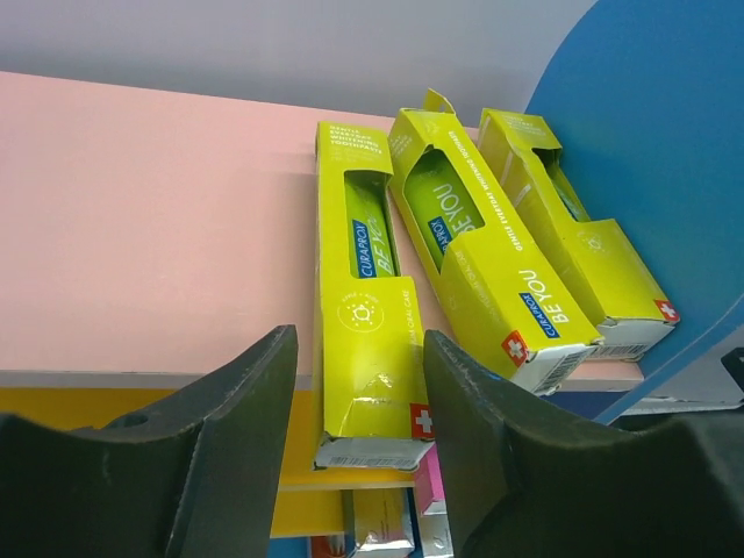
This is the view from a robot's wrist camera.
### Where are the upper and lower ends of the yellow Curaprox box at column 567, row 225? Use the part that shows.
column 486, row 109 and column 655, row 350

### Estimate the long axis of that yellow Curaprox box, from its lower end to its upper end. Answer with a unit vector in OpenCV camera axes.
(-0.19, -0.74, 0.64)

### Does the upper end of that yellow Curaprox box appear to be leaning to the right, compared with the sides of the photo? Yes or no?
No.

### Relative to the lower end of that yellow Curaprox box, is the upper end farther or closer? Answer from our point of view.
Farther.

